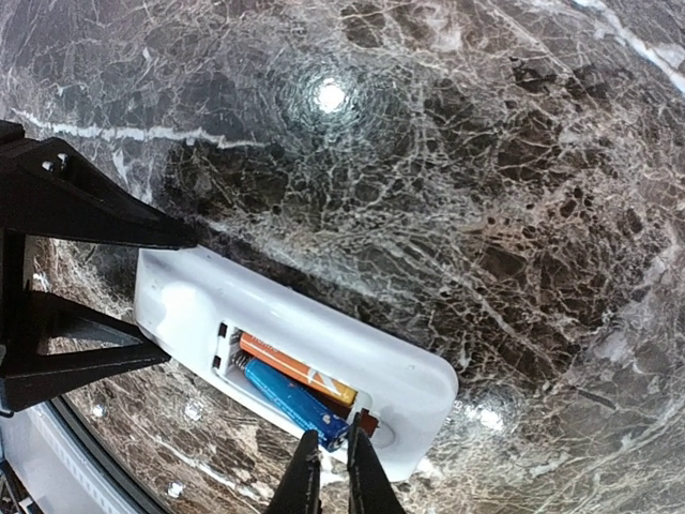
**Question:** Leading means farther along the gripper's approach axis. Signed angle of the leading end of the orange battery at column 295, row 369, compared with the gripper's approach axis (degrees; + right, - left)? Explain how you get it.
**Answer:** Ends: left column 238, row 337; right column 354, row 399
Axis, right to left (right, down, forward): (-0.88, -0.36, 0.30)
Fingers: (-0.02, -0.43, 0.90)
Result: -63

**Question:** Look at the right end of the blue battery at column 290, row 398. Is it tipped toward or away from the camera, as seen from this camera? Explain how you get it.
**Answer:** Ends: right column 345, row 439; left column 238, row 355
Axis, left to right (right, down, forward): (0.78, 0.39, -0.50)
Result: Toward the camera.

